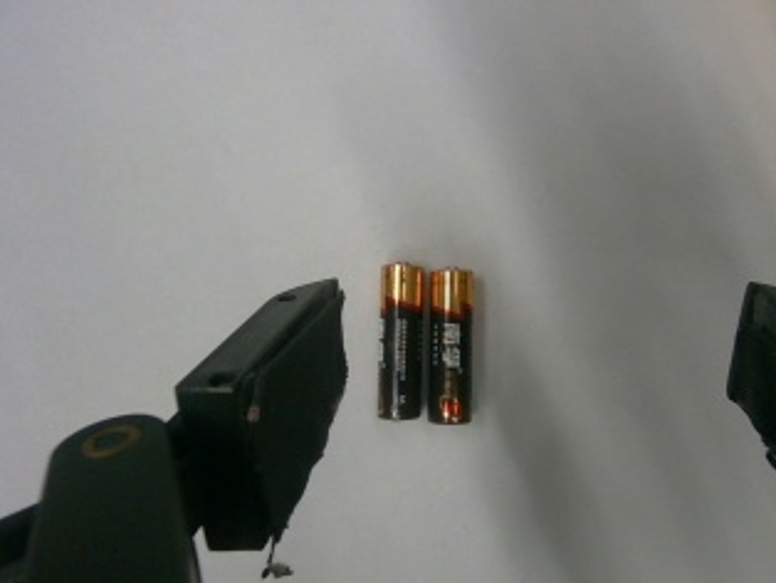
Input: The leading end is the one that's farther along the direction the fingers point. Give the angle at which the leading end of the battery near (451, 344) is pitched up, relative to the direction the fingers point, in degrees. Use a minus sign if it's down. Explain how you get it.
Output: Ends: upper (454, 268); lower (448, 423)
Axis, lower to upper (right, down, forward): x=0.05, y=-1.00, z=0.08
Fingers: x=0.16, y=-0.32, z=0.93
Result: 66
